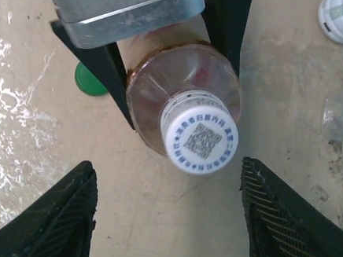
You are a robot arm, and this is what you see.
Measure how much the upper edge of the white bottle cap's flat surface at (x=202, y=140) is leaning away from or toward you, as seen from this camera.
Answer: toward by 28°
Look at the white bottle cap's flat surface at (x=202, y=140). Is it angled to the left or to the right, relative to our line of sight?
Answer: right
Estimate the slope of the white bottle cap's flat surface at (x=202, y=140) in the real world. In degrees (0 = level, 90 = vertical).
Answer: 26°
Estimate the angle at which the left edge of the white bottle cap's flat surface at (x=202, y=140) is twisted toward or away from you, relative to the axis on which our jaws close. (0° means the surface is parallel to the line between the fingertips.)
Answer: toward by 8°
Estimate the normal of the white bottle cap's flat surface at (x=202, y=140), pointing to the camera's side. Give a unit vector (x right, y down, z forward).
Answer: (0.13, 0.43, -0.89)
